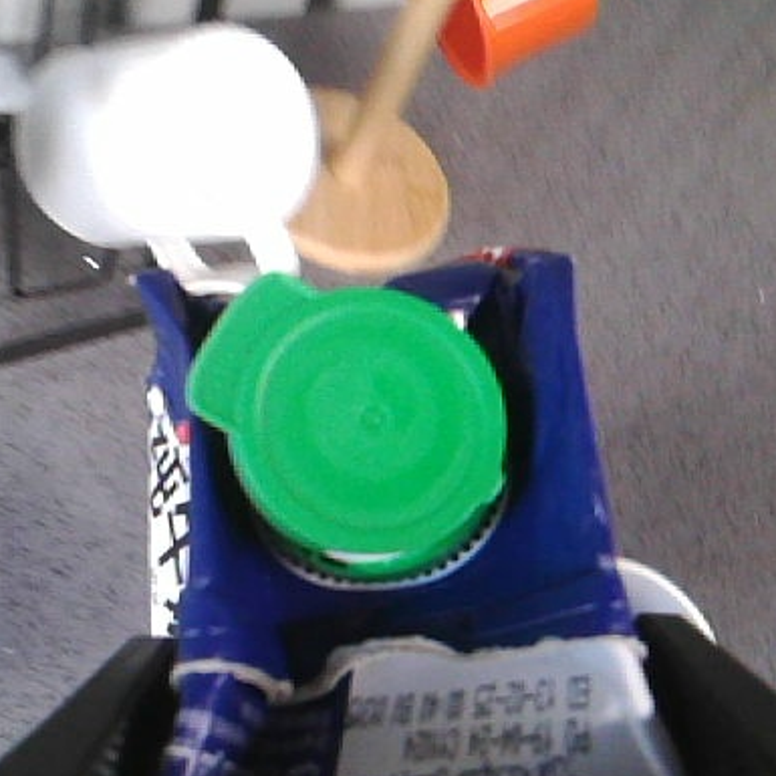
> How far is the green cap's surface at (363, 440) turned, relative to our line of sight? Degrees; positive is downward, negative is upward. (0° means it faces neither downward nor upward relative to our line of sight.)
-8
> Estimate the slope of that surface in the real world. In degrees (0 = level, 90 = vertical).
26°.
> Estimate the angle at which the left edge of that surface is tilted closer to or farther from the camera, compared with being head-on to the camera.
Closer by 2°.
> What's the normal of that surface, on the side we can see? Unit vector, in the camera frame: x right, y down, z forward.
(0.05, -0.18, -0.98)
